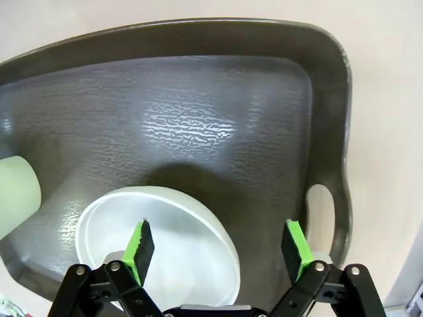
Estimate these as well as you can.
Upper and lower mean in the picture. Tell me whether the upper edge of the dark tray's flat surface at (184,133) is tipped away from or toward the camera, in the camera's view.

toward

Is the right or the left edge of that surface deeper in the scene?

left

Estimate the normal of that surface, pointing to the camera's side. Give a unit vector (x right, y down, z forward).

[-0.13, 0.24, -0.96]

